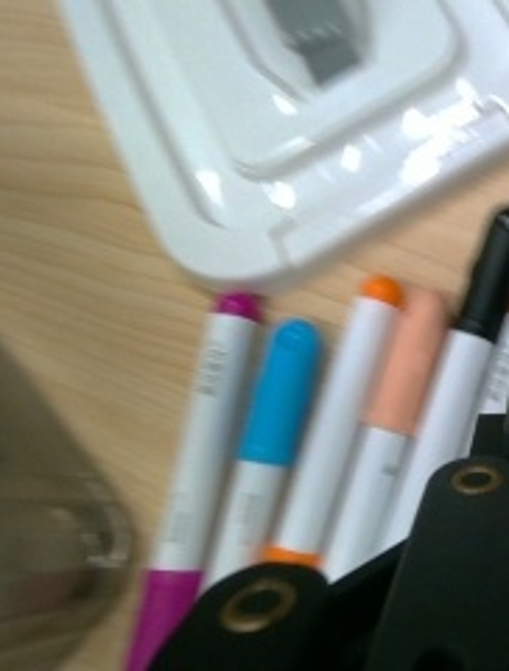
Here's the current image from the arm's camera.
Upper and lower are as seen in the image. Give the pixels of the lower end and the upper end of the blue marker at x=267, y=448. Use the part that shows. x=227, y=590 and x=304, y=321
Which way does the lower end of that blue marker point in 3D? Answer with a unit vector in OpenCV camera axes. (-0.26, 0.96, -0.13)
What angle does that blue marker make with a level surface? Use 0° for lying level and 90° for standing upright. 0 deg.
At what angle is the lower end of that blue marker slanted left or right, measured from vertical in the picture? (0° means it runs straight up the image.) Left by 16 deg.
